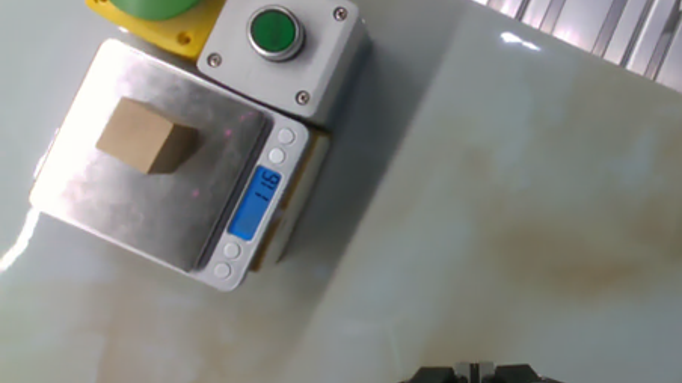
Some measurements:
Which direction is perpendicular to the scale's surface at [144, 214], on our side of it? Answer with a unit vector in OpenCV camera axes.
x=-0.14, y=-0.01, z=-0.99
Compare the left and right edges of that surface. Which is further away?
the left edge
